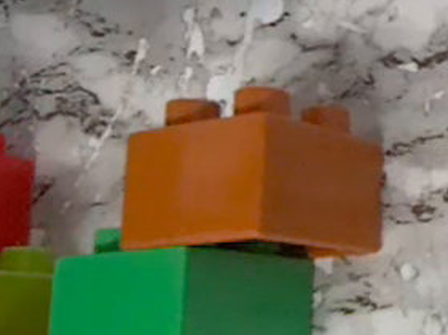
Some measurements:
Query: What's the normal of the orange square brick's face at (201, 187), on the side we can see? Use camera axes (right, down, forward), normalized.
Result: x=-0.67, y=-0.15, z=-0.72
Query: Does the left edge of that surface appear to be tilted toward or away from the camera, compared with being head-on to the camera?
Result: away
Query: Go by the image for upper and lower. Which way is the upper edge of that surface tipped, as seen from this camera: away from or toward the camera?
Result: away
